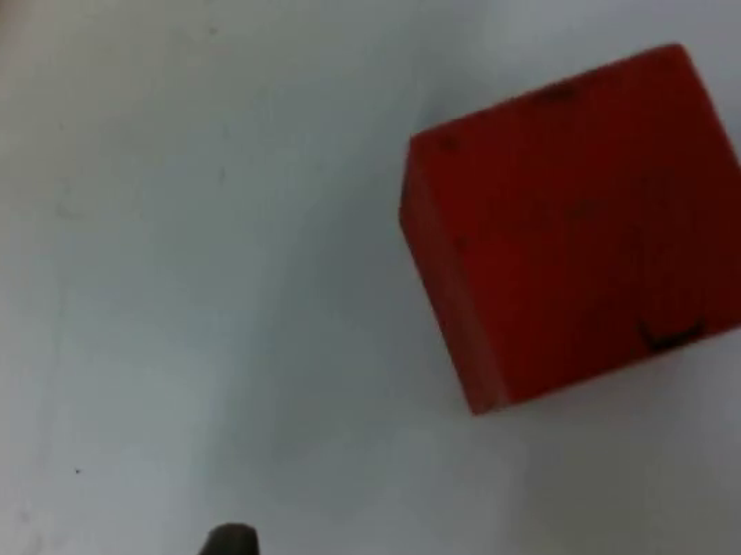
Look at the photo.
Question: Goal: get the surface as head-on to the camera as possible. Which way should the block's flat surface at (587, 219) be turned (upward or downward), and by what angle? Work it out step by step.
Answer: Normal (right, down, forward): (-0.04, -0.21, -0.98)
Result: Turn it downward by 16°.

